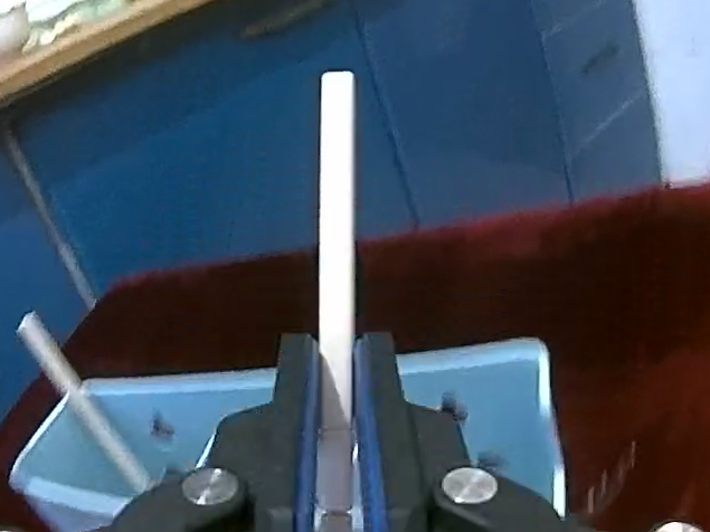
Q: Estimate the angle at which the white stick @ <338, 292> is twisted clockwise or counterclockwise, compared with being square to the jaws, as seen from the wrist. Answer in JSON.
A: {"direction": "none", "degrees": 0}
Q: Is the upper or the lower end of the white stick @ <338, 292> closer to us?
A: Lower
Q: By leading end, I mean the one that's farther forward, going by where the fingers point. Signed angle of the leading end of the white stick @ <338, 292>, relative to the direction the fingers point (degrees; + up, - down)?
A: 48
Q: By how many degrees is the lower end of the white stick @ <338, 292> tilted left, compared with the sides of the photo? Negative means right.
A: 0
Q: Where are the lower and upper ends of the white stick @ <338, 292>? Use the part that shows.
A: <337, 511> and <337, 72>
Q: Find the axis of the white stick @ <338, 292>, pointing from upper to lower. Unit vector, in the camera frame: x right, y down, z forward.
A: [0.01, 0.94, -0.34]
